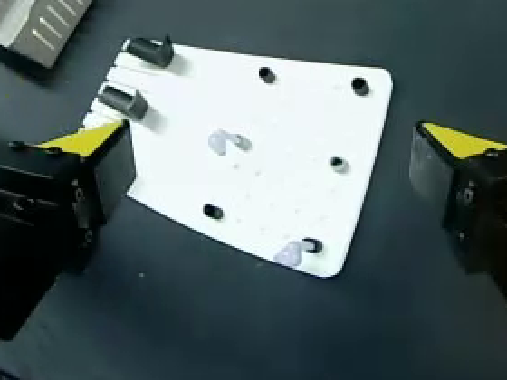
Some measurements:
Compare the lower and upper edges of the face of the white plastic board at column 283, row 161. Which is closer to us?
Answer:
Lower
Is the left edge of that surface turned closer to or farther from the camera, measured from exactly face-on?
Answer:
Farther
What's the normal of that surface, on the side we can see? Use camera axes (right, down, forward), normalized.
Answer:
(-0.43, -0.20, -0.88)
